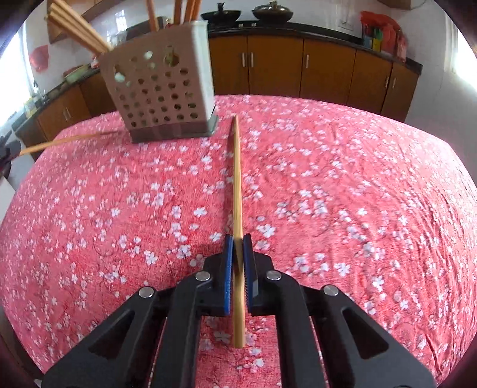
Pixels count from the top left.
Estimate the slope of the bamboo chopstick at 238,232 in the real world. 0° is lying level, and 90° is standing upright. 1°
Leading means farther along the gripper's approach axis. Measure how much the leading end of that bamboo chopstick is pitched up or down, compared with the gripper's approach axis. up by 35°
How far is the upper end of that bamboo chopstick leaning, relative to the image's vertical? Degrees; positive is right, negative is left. -1
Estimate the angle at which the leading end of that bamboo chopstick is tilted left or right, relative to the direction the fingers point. left by 1°
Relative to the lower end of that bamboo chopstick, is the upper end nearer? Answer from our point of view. no
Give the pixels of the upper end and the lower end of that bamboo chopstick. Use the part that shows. 236,115 and 239,347
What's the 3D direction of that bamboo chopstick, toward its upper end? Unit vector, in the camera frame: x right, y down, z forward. x=-0.01, y=-0.77, z=0.64
